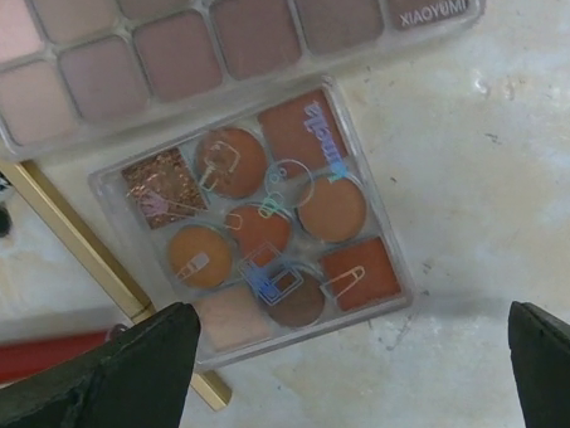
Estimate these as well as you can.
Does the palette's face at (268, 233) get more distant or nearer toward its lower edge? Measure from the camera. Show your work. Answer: Normal (right, down, forward): (-0.21, 0.29, -0.93)
Result: More distant.
